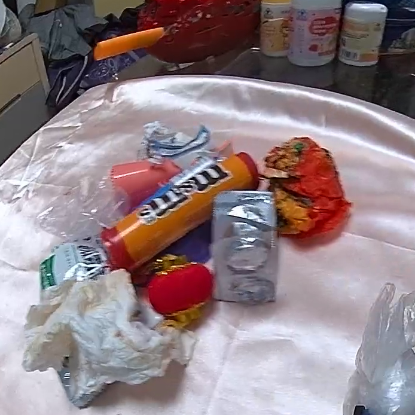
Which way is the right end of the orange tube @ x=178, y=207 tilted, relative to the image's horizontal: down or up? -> Up.
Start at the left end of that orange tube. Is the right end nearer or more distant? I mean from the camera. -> More distant.
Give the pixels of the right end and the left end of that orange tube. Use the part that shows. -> x=250, y=156 and x=111, y=264
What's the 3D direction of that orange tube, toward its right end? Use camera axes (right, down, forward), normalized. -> (0.78, -0.56, 0.30)
